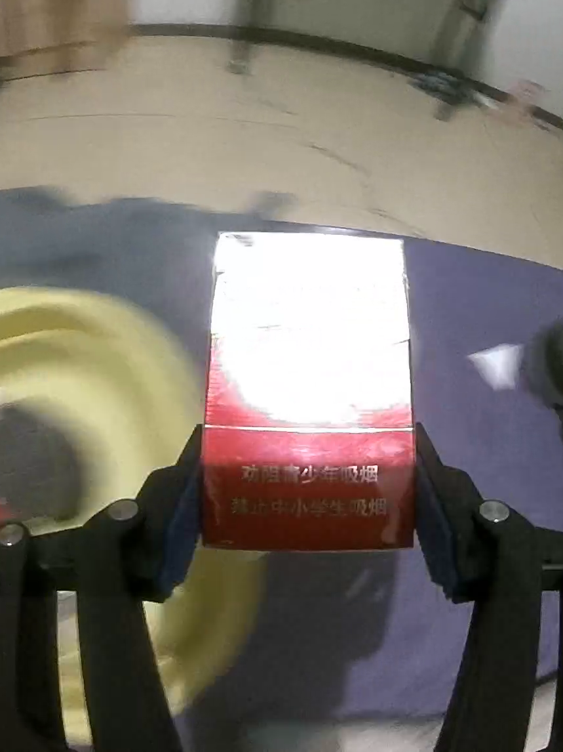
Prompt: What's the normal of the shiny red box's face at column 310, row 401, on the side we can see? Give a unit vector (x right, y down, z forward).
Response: [-0.03, -0.14, -0.99]

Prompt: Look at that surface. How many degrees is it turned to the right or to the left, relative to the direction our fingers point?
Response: 1° to the right

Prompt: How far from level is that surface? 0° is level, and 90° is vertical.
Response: 14°

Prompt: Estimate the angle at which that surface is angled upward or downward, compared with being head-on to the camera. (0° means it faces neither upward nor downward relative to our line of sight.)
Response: 4° upward

